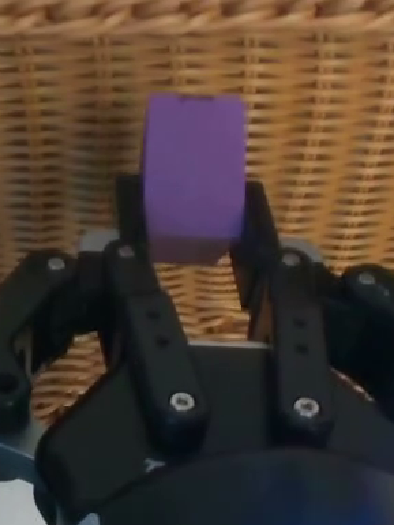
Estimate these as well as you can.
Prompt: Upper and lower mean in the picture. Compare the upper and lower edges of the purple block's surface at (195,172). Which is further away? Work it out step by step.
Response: Normal (right, down, forward): (0.11, -0.30, -0.95)
Result: The upper edge.

